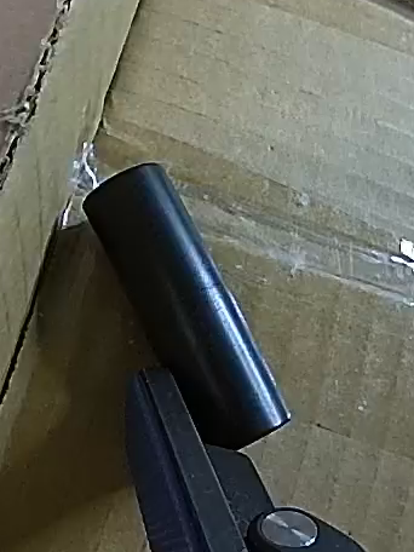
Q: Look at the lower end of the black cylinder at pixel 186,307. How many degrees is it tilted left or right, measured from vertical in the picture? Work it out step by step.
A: Ends: lower 254,441; upper 116,174
Result: 27 degrees right
